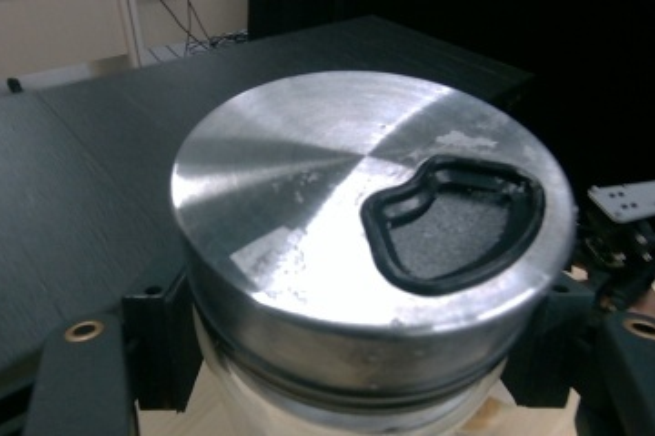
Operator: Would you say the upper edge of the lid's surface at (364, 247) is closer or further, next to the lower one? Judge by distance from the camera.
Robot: Further.
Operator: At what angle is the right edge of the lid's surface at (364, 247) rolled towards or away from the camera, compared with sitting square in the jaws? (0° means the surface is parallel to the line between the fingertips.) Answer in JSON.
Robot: {"direction": "away", "degrees": 1}
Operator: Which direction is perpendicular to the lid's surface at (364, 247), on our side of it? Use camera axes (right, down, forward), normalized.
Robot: (0.05, -0.64, -0.77)
